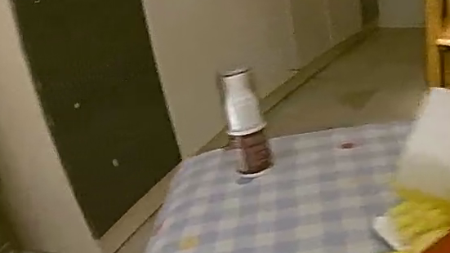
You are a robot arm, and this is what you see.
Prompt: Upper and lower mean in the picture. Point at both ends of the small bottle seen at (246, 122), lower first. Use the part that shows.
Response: (259, 173) and (234, 70)

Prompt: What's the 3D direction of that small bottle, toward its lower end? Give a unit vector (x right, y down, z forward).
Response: x=0.26, y=0.94, z=0.24

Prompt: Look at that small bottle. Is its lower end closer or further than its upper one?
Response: further

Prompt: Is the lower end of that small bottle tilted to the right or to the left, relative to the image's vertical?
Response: right

